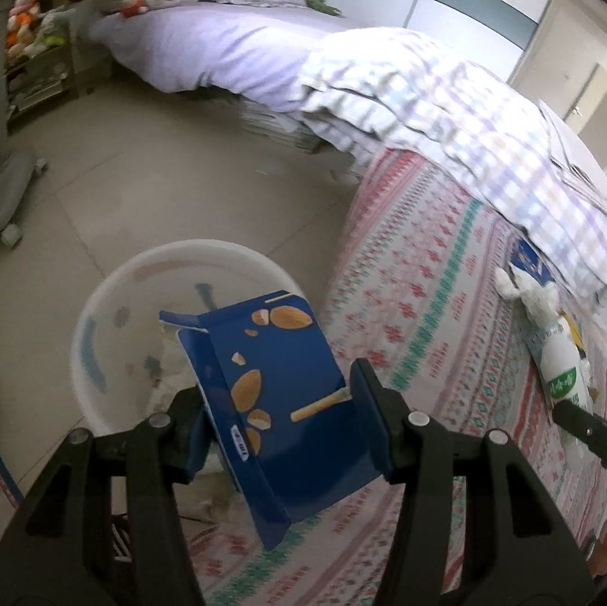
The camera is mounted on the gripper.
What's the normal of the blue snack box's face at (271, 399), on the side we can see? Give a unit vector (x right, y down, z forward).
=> (0.35, -0.50, -0.79)
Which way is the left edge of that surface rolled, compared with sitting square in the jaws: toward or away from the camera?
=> toward the camera
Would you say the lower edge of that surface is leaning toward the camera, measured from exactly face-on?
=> yes
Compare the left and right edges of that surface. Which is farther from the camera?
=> the right edge
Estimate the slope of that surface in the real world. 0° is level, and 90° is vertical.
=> 8 degrees
